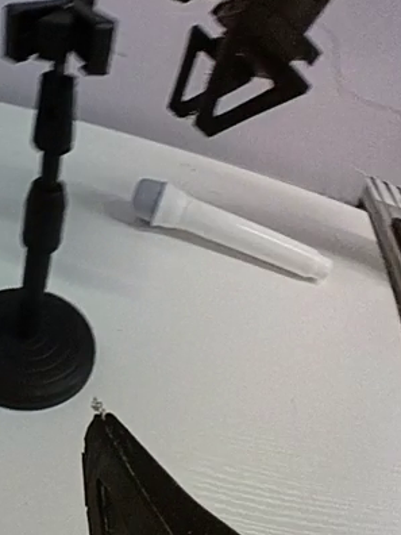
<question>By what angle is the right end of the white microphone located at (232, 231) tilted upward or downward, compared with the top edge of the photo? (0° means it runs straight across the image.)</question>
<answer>22° down.</answer>
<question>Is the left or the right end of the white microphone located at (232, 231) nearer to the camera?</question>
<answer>Left.</answer>
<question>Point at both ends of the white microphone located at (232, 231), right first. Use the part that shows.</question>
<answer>(329, 272) and (134, 193)</answer>
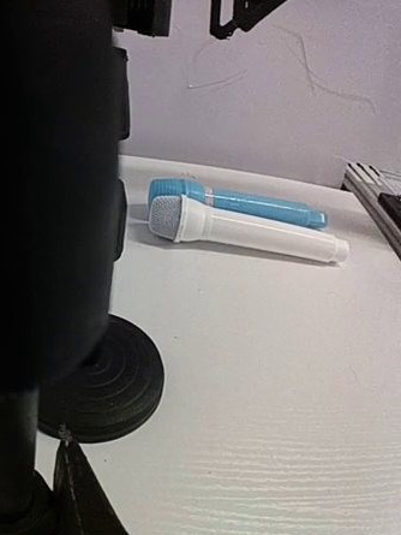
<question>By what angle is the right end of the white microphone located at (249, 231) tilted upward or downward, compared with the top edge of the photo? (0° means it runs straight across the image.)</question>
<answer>11° down.</answer>
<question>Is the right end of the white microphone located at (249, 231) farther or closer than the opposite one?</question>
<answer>Farther.</answer>
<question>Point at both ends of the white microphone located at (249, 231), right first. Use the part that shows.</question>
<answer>(348, 251) and (149, 214)</answer>
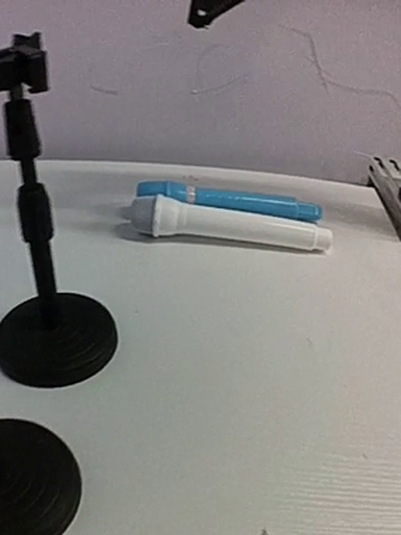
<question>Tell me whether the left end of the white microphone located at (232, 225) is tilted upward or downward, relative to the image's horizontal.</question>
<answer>Up.</answer>
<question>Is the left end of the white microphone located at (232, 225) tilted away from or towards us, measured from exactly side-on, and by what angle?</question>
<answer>5° towards.</answer>
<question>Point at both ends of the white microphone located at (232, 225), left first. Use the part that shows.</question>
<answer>(132, 212) and (331, 241)</answer>
